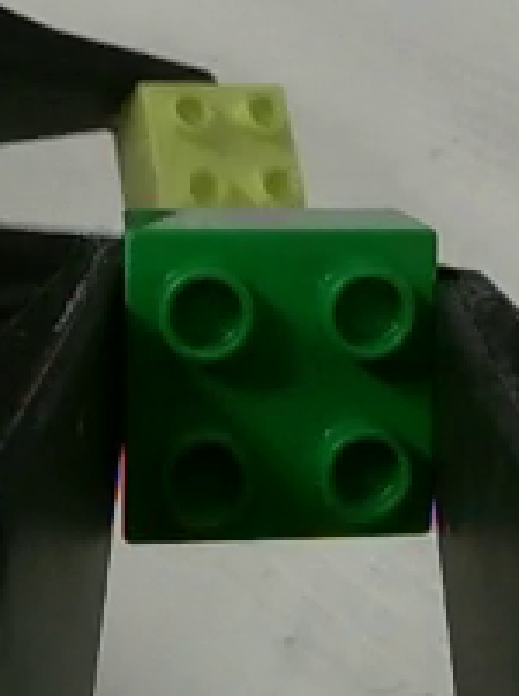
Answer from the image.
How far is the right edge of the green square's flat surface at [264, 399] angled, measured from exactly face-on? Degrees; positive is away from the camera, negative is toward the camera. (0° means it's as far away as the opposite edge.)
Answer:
3
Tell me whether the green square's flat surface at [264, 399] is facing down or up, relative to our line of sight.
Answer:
down
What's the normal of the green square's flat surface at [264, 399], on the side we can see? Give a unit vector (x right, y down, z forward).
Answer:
[0.04, 0.19, -0.98]
